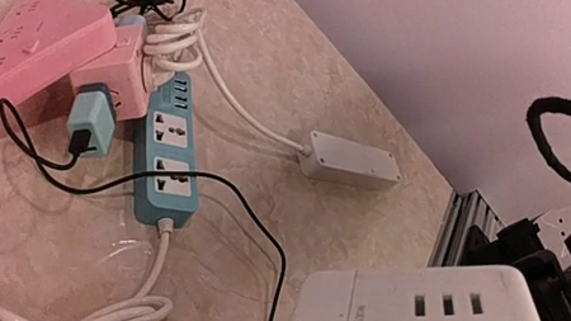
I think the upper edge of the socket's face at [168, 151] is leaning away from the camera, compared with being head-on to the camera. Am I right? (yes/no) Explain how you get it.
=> Normal (right, down, forward): [0.58, -0.52, -0.63]
Result: yes
